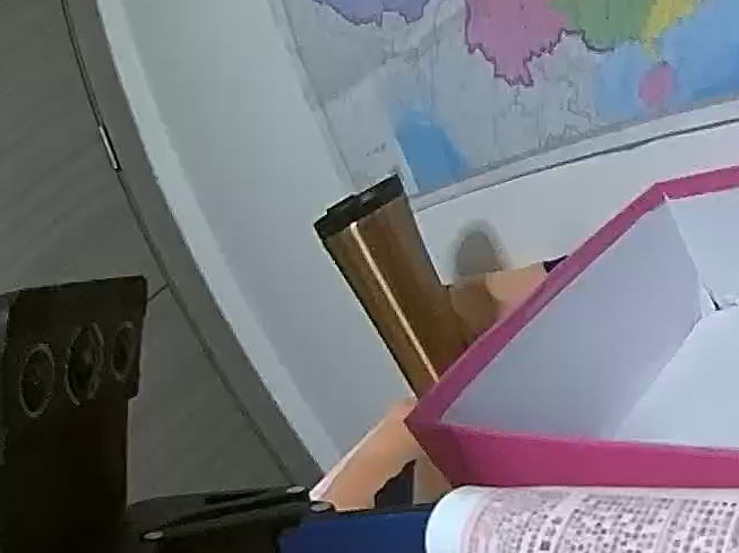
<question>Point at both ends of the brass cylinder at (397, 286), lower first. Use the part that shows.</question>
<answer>(448, 375) and (350, 195)</answer>
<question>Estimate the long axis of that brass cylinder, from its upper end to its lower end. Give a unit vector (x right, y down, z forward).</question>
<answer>[0.50, 0.83, 0.23]</answer>
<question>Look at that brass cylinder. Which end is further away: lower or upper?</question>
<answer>Lower</answer>
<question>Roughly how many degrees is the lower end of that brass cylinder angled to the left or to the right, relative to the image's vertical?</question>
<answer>28° right</answer>
